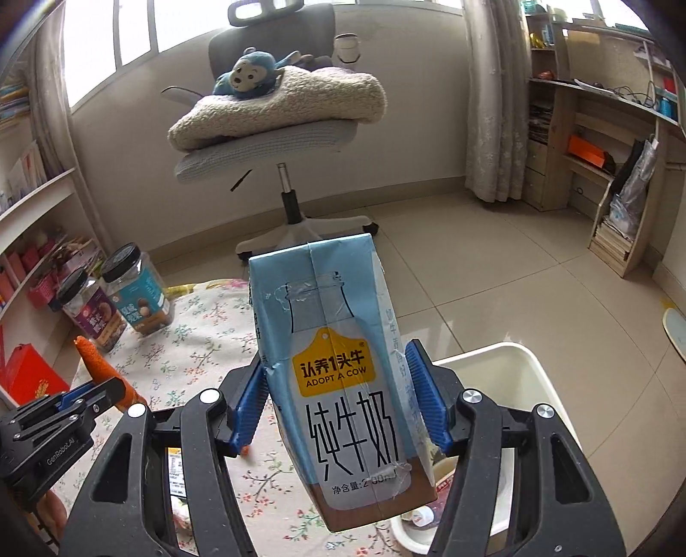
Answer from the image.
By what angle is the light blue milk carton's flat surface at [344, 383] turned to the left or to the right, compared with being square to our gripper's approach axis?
6° to the right
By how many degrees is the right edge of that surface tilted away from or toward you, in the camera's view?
5° away from me
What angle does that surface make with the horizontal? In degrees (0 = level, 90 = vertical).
36°
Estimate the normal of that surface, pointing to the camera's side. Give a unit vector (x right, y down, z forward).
(0.09, -0.30, -0.95)
